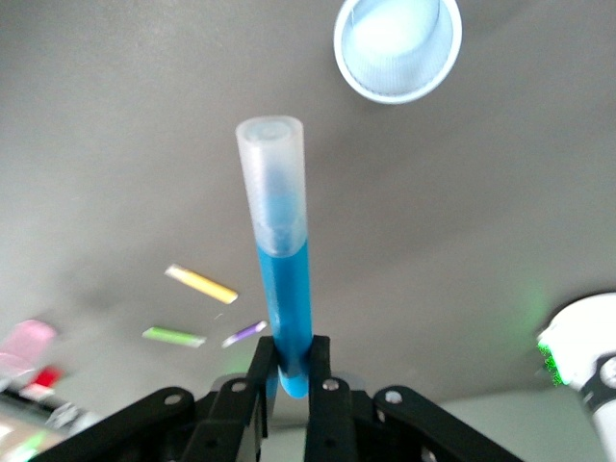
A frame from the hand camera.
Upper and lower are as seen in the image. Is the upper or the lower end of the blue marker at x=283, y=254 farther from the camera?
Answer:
lower
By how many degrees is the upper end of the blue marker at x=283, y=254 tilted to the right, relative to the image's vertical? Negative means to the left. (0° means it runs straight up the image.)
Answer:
-7
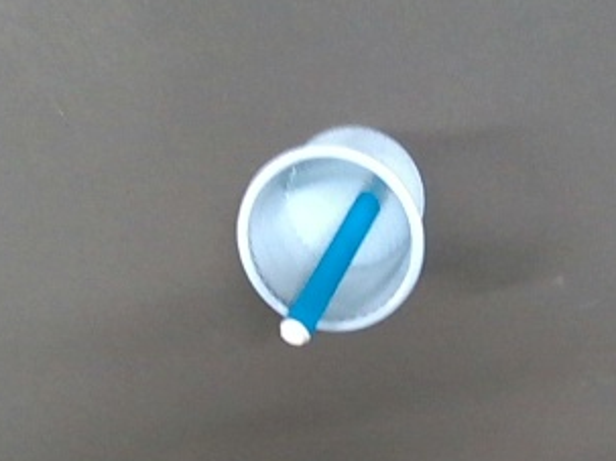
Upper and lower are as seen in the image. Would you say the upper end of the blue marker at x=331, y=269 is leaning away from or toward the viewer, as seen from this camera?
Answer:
away
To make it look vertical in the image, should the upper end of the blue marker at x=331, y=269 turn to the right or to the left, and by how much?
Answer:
turn it left by 31 degrees
